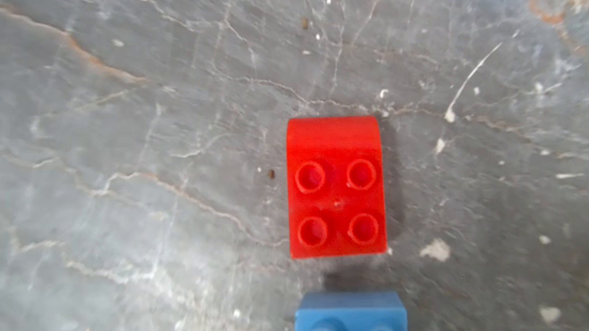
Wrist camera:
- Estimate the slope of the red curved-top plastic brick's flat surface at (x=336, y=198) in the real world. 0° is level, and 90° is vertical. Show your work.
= Normal (right, down, forward): x=-0.11, y=-0.09, z=-0.99
Up: x=-0.12, y=-0.13, z=-0.98
Result: 2 deg
